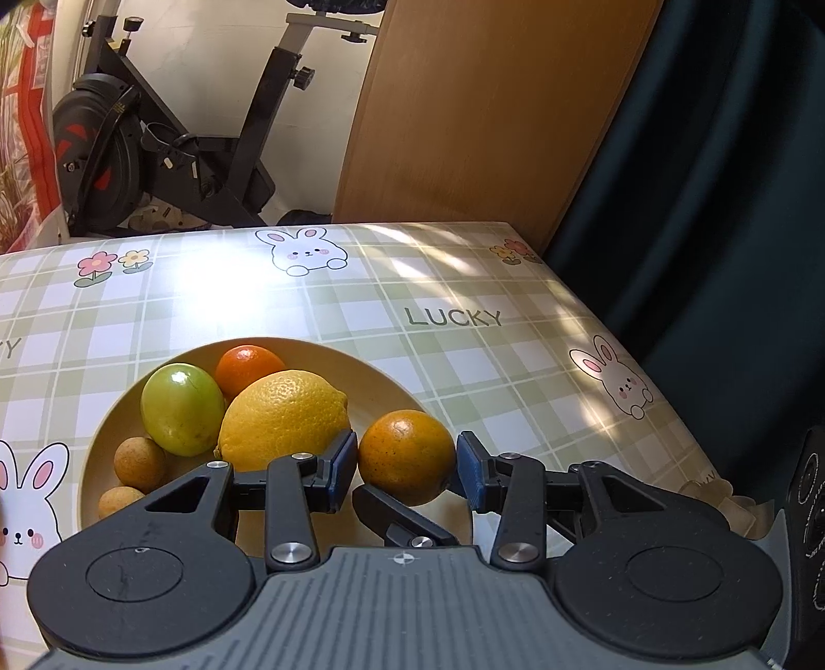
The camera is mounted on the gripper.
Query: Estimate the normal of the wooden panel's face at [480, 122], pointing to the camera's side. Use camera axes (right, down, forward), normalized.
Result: (-0.08, 0.68, -0.73)
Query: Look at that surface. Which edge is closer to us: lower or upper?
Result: Upper.
